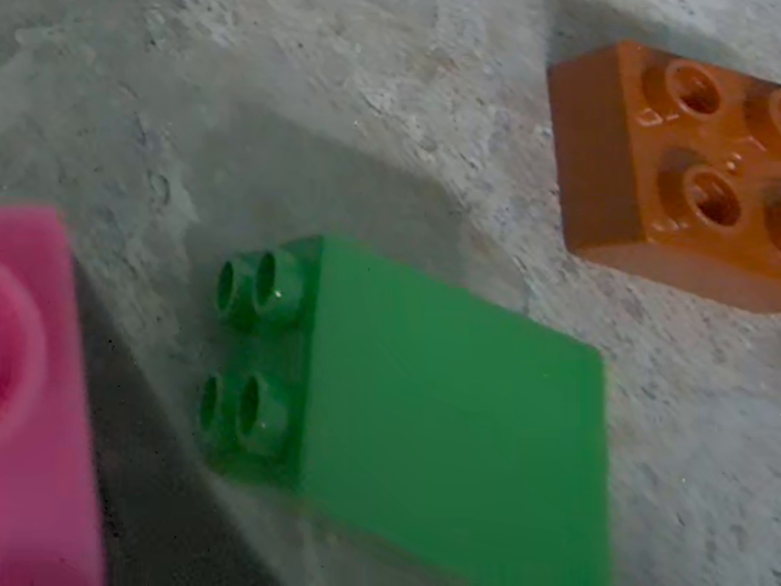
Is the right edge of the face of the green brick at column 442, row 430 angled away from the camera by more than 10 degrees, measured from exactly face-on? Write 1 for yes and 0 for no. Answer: 1
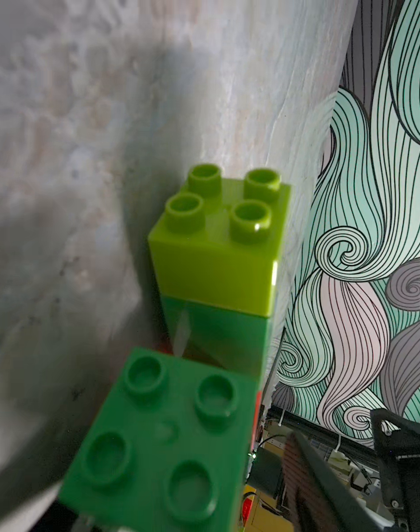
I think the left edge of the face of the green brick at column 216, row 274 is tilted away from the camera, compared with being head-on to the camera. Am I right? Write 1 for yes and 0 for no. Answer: 1
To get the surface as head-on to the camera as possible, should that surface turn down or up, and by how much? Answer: turn it up by 43 degrees
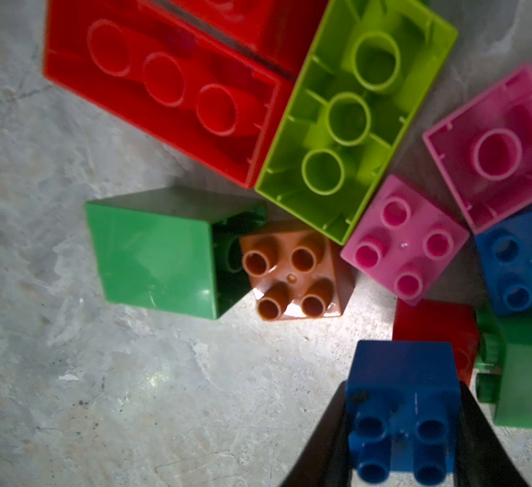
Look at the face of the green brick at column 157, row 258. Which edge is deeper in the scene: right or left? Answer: left
